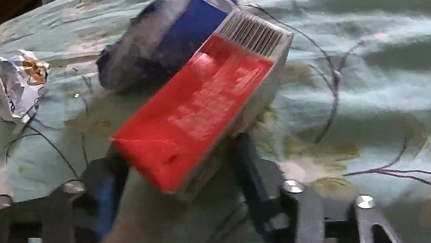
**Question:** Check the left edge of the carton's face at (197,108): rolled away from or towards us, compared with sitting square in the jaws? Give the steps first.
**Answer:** Normal (right, down, forward): x=-0.04, y=-0.38, z=-0.92
Line between the fingertips: x=0.99, y=-0.01, z=0.14
Result: Away.

